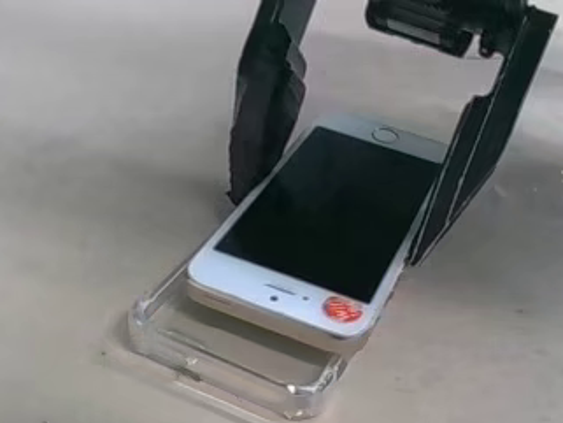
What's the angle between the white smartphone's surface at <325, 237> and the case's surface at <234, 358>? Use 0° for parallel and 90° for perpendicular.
2 degrees
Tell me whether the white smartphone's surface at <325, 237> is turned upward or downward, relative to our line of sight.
up
